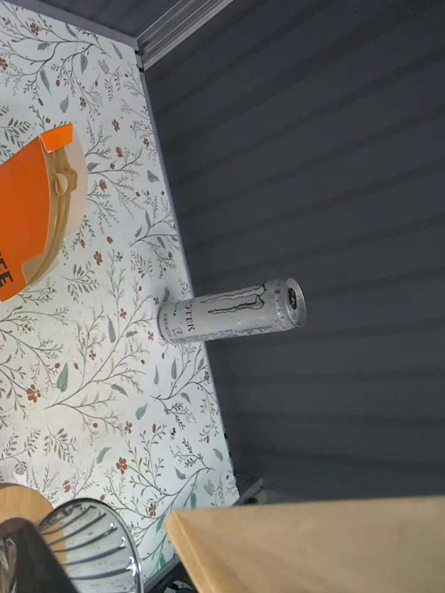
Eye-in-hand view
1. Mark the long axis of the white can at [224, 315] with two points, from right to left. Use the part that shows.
[304, 300] and [158, 328]
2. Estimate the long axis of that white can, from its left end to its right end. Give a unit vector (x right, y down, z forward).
[0.90, -0.21, -0.38]
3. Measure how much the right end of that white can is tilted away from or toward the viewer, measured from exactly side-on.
23° toward the viewer
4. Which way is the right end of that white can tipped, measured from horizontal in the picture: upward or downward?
upward
